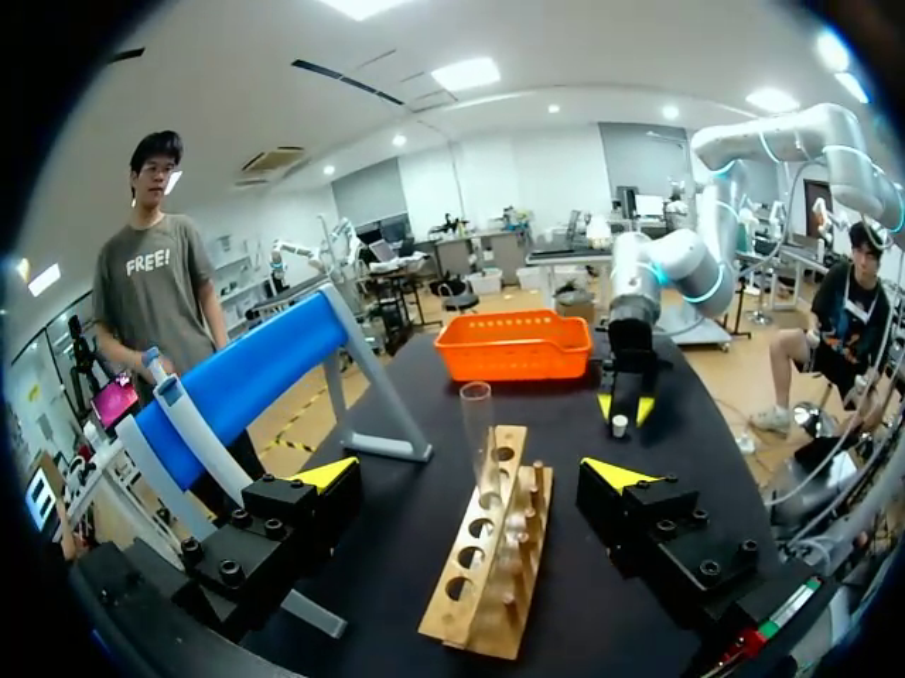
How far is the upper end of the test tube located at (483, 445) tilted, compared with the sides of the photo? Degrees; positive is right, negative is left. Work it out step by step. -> Ends: upper (472, 382); lower (493, 508)
Result: -10
